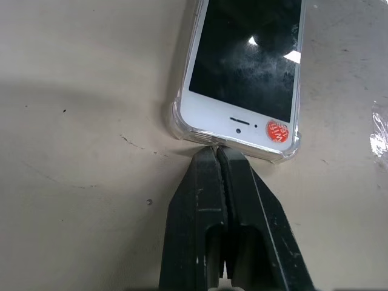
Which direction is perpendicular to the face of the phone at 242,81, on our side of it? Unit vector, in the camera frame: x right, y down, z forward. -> x=0.30, y=-0.22, z=-0.93
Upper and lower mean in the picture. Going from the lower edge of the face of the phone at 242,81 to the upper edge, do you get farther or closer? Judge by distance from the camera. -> farther
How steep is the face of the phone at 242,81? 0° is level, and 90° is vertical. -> 3 degrees
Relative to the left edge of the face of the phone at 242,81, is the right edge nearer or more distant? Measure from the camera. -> more distant
